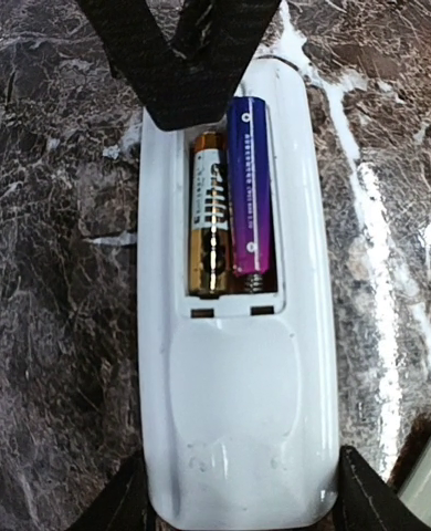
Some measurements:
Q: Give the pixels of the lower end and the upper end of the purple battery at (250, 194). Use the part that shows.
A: (253, 291) and (246, 97)
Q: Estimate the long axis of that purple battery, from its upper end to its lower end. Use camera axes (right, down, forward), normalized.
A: [0.02, 1.00, -0.09]
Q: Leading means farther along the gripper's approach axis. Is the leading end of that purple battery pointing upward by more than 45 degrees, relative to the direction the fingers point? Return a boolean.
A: true
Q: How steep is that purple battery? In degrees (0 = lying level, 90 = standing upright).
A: 7 degrees
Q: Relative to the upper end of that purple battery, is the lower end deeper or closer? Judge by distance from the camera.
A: closer
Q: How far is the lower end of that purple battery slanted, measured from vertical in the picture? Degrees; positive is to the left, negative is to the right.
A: -2
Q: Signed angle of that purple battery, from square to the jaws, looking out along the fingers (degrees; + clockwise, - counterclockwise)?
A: 0
